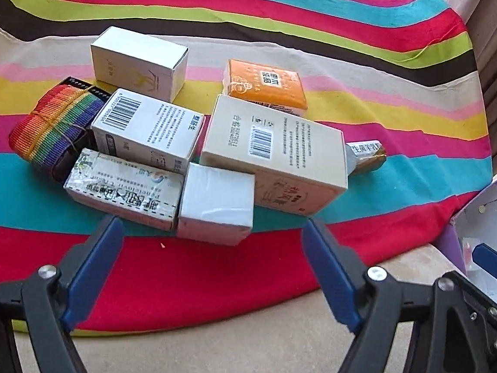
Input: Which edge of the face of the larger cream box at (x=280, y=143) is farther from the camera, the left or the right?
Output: right
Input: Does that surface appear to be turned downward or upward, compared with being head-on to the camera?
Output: up
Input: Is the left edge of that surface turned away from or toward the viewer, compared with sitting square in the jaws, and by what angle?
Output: toward by 9°
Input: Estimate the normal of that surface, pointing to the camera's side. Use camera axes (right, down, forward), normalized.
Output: (0.28, -0.45, -0.85)
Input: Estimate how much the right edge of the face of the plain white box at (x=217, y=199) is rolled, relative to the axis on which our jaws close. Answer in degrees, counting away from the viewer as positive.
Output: 8
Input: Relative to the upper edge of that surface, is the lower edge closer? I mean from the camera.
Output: yes
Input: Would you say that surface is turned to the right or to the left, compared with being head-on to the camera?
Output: right
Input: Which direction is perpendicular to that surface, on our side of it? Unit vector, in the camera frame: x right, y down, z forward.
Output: (0.26, -0.43, -0.86)
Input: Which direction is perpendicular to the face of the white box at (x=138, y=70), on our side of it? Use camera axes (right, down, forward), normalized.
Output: (-0.22, 0.82, -0.52)
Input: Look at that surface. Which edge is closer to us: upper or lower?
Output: upper
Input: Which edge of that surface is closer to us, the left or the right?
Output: right
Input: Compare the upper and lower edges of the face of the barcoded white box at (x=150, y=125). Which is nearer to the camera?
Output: lower
